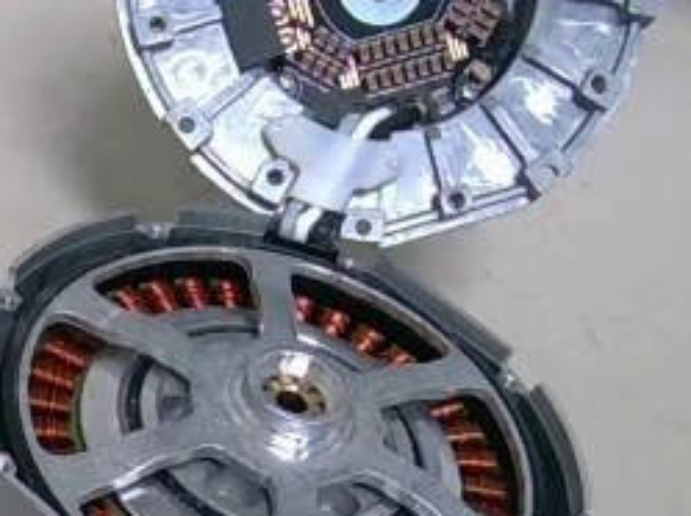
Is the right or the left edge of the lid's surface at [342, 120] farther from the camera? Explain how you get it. Normal (right, down, forward): x=0.14, y=-0.34, z=-0.93
Result: Right.
